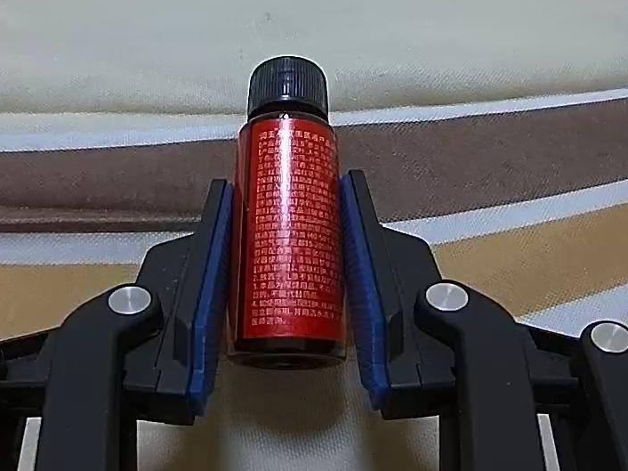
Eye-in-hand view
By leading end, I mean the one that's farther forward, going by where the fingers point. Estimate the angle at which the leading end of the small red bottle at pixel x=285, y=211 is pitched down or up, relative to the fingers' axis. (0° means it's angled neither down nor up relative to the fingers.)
33° up.

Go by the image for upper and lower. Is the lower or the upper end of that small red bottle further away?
The upper end.

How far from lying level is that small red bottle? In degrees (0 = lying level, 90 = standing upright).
1°.

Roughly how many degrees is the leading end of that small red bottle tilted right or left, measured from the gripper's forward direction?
2° right.

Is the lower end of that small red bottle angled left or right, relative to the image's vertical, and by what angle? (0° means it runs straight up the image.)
2° left.

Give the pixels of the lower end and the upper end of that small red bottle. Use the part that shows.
x=280, y=364 and x=290, y=56

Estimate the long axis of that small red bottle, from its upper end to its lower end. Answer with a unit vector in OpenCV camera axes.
x=0.00, y=0.92, z=-0.40

